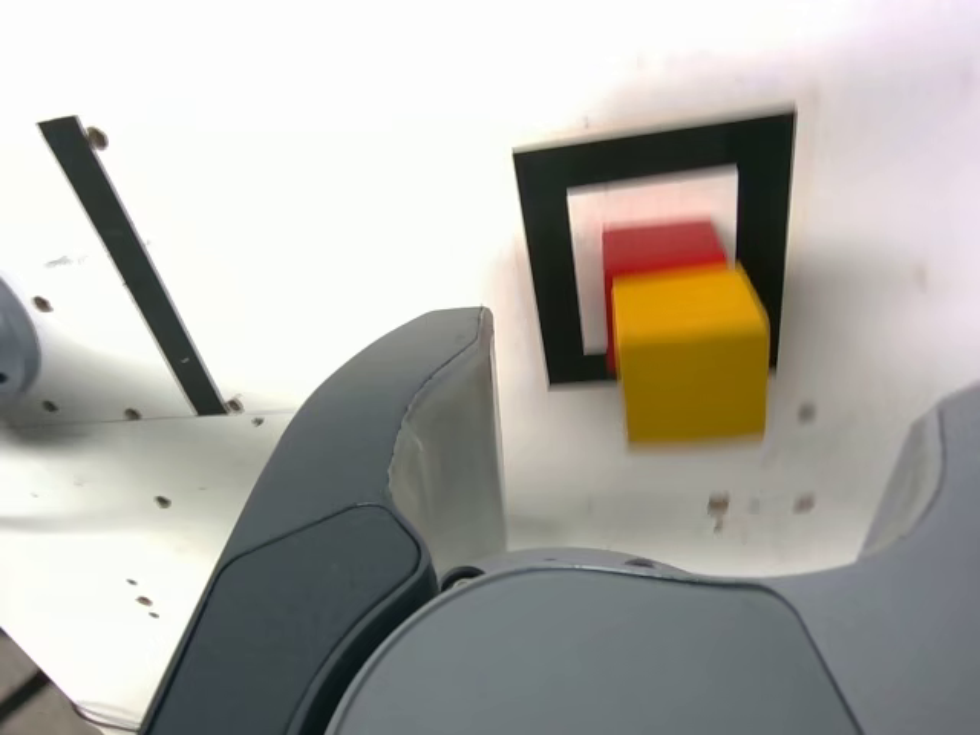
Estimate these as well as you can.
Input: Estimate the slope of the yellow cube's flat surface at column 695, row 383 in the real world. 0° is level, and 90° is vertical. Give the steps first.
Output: Normal (right, down, forward): (-0.12, 0.51, -0.85)
Up: (-0.14, 0.53, -0.83)
Result: 2 degrees
